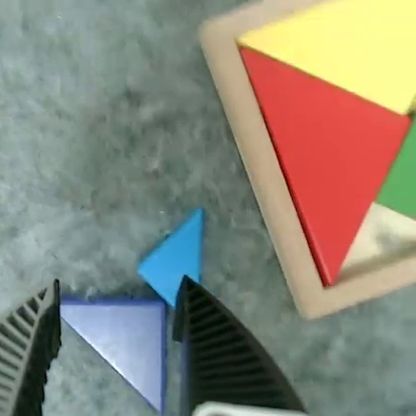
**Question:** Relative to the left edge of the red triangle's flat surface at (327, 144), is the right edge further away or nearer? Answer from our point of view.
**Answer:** further away

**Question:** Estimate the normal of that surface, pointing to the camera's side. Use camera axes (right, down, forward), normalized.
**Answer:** (0.16, 0.17, -0.97)

